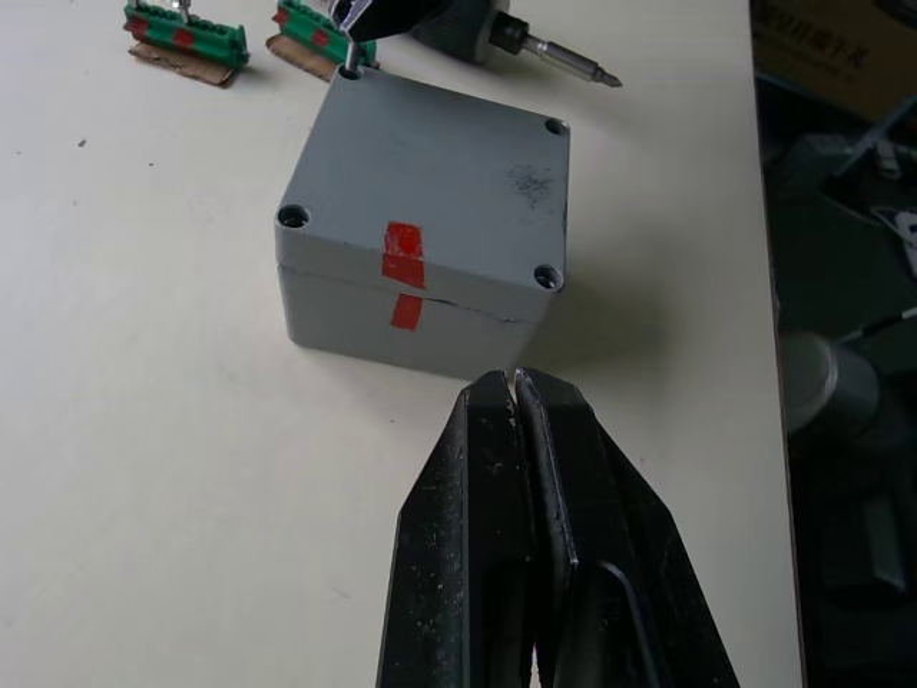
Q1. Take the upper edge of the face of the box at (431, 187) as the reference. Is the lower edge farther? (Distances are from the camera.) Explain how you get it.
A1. Normal (right, down, forward): [0.19, -0.49, -0.85]
Result: Nope.

